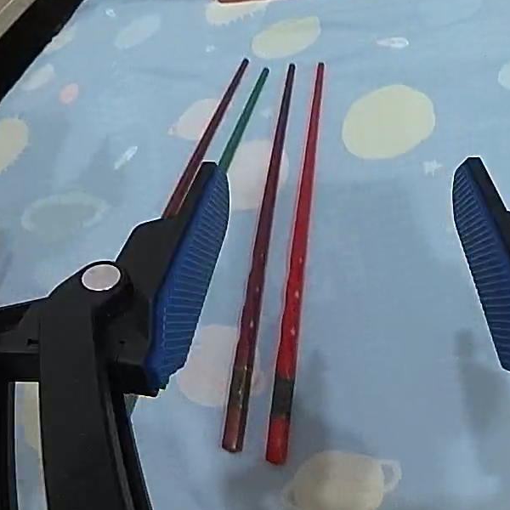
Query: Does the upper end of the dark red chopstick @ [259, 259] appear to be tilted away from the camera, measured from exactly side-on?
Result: yes
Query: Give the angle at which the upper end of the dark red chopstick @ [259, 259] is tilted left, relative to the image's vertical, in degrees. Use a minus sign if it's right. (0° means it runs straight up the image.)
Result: -9
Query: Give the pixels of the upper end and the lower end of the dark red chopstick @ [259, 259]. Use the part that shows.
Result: [292, 64] and [231, 451]
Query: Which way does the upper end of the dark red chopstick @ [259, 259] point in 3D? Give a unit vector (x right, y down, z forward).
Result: [0.15, -0.88, 0.45]
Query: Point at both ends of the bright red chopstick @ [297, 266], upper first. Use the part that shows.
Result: [321, 63] and [275, 465]
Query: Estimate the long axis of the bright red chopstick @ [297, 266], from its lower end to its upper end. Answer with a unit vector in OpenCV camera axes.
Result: [0.15, -0.87, 0.46]
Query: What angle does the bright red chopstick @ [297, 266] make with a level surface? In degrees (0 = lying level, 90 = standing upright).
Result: 0°
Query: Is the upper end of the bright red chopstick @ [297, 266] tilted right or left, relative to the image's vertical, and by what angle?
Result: right by 6°
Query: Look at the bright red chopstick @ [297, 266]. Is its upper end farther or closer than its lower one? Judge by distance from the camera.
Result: farther
